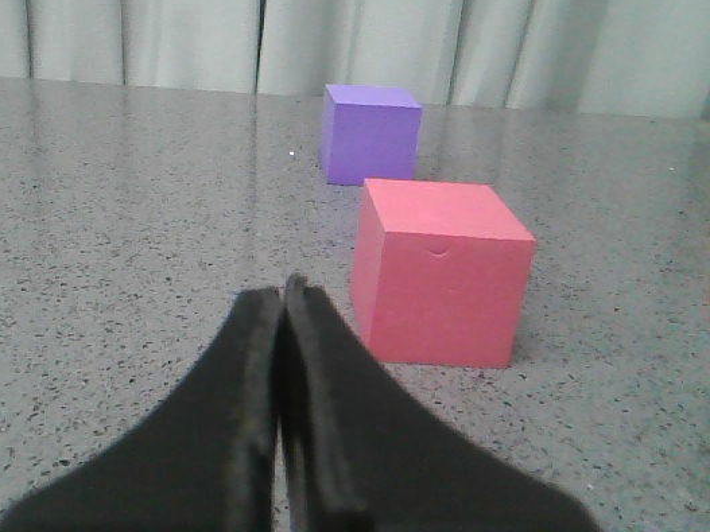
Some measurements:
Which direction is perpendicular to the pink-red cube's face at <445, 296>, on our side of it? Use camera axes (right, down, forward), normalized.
[0.09, 0.47, -0.88]

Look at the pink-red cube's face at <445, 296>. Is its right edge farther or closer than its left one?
farther

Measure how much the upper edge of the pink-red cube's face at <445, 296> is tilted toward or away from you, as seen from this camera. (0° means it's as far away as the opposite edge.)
31 degrees toward me

